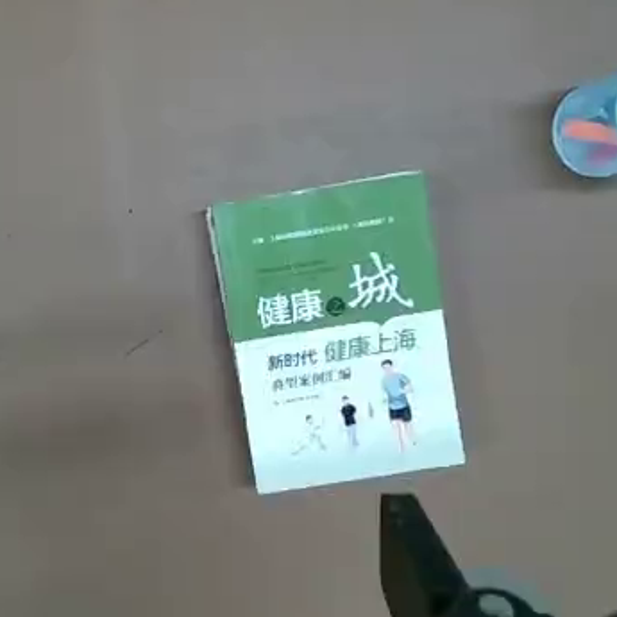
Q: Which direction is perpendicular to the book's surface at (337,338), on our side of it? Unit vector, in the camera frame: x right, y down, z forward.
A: (0.14, 0.12, -0.98)
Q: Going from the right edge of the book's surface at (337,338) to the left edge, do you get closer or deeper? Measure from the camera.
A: Closer
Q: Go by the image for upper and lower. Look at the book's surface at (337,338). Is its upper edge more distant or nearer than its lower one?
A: Nearer
